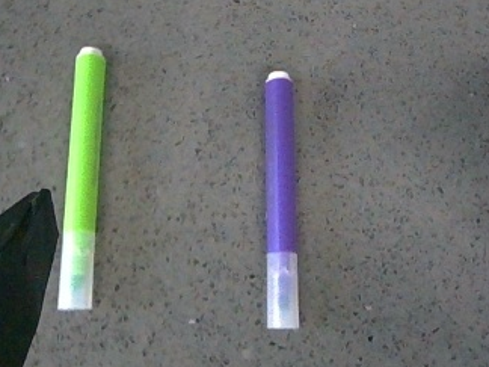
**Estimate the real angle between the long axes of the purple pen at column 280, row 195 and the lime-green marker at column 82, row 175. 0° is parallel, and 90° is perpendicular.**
3°.

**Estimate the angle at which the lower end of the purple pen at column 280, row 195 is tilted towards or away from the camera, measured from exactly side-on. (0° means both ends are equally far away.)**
14° towards the camera.

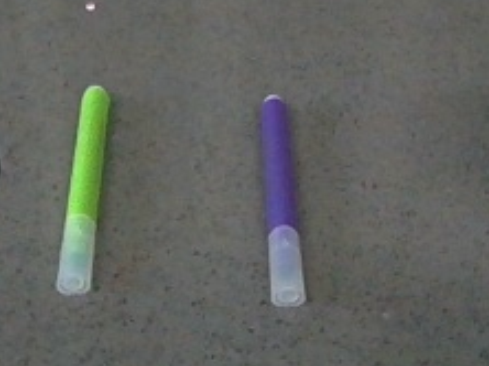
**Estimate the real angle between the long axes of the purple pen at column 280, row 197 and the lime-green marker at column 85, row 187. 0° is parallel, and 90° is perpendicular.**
2°.

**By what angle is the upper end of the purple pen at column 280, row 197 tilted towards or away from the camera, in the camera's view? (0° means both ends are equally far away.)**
44° away from the camera.

